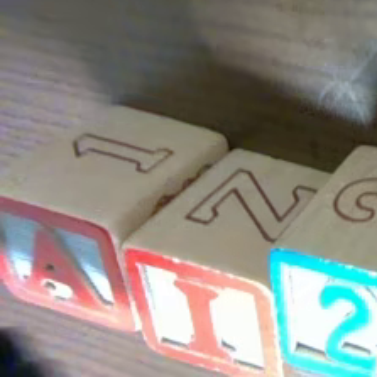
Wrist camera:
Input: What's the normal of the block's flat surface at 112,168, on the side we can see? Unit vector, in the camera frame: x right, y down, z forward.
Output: (-0.22, -0.73, -0.65)
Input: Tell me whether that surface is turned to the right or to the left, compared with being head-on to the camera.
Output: Left.
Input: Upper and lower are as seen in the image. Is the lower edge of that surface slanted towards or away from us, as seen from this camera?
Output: Towards.
